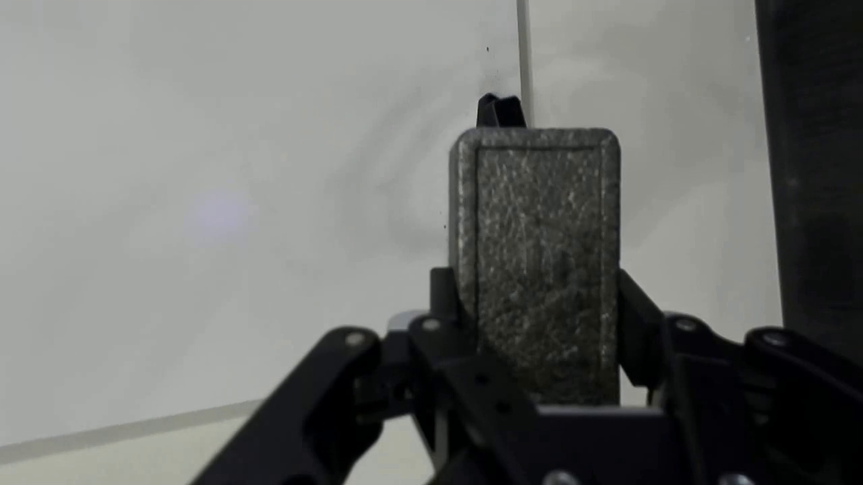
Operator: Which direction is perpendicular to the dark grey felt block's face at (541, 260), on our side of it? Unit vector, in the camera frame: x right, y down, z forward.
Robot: (0.04, -0.06, -1.00)
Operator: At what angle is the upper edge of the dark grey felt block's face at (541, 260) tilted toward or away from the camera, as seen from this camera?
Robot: away by 1°
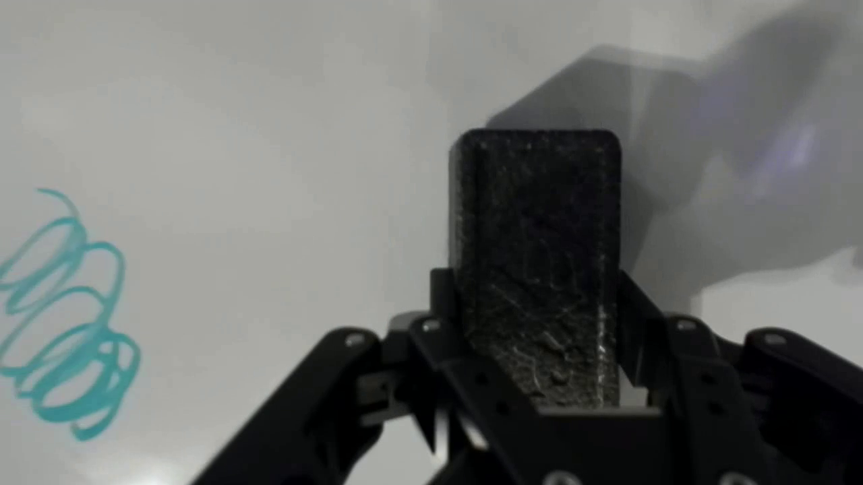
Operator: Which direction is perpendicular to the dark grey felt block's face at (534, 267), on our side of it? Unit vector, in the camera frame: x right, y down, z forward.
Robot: (0.00, 0.06, -1.00)
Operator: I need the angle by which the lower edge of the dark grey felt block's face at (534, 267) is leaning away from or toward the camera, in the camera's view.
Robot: away by 7°
